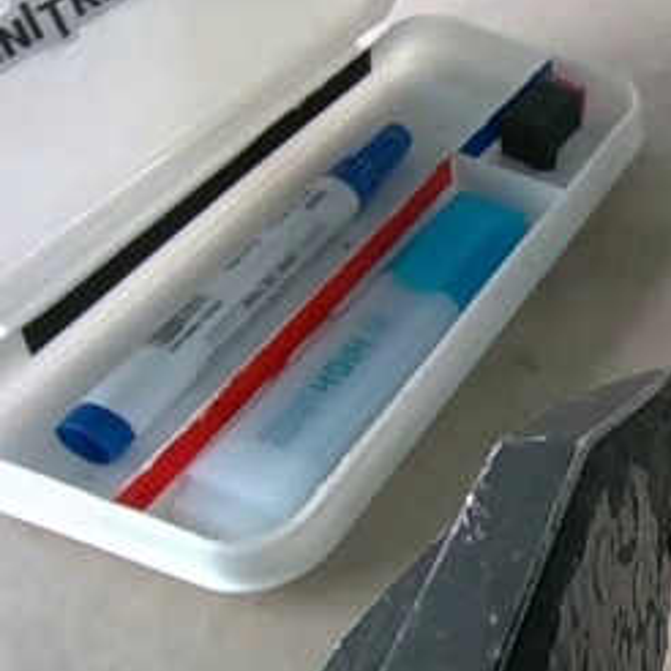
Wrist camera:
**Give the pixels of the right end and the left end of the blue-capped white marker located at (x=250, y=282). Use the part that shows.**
(x=405, y=129) and (x=77, y=453)

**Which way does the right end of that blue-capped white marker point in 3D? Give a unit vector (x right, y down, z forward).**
x=0.54, y=-0.68, z=0.50

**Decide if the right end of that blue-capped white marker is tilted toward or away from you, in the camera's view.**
away

